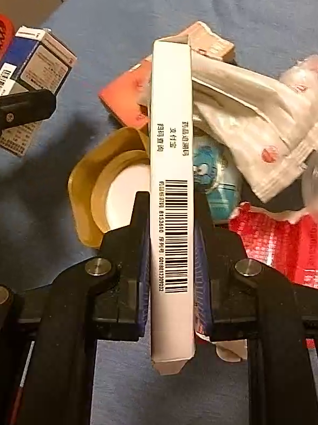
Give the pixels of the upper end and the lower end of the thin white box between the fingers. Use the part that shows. x=171, y=38 and x=172, y=374
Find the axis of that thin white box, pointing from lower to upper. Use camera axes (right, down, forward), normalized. (0.00, -1.00, 0.03)
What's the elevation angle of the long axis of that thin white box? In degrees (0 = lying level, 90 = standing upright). 14 degrees
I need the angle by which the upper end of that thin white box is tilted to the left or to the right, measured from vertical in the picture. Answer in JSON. {"direction": "none", "degrees": 0}
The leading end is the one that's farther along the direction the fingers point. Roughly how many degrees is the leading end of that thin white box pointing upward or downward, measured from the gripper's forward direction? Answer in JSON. {"direction": "up", "degrees": 56}
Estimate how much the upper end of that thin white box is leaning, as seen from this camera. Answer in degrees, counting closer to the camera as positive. -3
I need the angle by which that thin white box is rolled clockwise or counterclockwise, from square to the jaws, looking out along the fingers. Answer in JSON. {"direction": "none", "degrees": 0}
